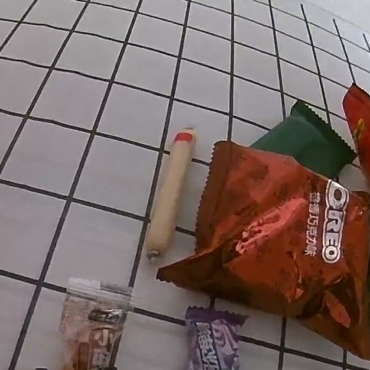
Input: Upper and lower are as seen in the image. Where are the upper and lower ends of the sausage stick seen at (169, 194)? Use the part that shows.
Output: (186, 128) and (151, 260)
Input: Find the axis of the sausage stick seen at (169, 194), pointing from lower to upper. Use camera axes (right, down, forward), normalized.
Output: x=0.19, y=-0.75, z=0.63
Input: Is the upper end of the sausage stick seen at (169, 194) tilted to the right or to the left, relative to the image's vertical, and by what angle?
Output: right by 15 degrees
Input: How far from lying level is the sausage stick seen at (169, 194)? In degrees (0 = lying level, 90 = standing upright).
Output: 2 degrees
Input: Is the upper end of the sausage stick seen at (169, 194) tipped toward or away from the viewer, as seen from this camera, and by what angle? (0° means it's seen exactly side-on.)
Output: away by 38 degrees
